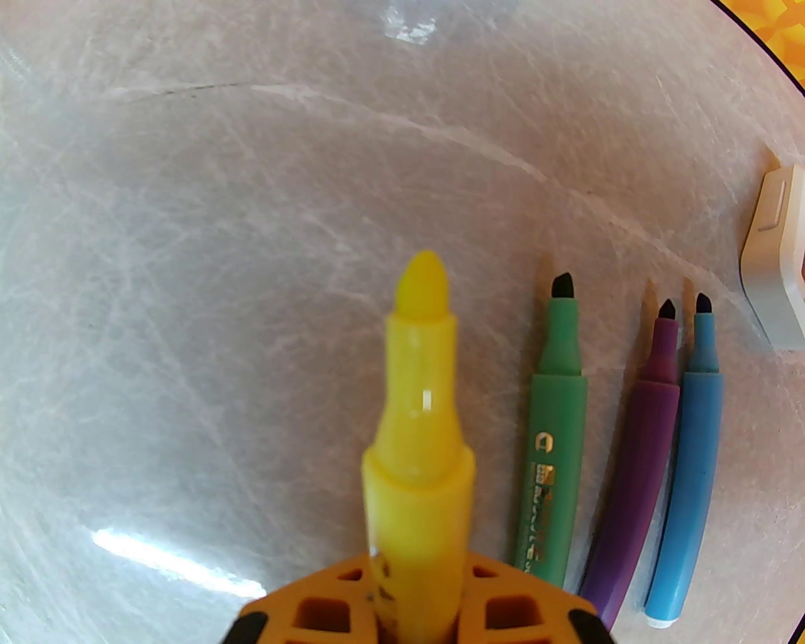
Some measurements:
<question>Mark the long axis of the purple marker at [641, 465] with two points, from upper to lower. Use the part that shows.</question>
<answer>[670, 300] and [584, 621]</answer>
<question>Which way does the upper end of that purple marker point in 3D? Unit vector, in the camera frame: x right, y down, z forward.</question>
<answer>x=0.25, y=-0.96, z=0.15</answer>
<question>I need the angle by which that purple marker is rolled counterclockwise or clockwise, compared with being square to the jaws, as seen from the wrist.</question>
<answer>CW by 18°</answer>
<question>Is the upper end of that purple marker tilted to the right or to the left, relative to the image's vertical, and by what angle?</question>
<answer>right by 15°</answer>
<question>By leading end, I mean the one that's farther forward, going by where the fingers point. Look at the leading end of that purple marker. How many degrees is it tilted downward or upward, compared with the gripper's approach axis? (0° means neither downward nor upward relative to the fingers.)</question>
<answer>up by 57°</answer>
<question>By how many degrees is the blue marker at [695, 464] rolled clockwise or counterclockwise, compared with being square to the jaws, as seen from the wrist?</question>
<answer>CW by 6°</answer>
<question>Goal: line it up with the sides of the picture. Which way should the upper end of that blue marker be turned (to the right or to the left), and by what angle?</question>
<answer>turn it left by 8°</answer>
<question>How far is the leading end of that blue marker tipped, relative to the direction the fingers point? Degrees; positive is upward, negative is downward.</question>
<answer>58</answer>
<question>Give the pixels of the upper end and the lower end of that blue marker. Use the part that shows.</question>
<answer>[702, 293] and [654, 627]</answer>
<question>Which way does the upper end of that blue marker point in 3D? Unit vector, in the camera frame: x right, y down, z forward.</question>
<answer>x=0.08, y=-0.99, z=0.14</answer>
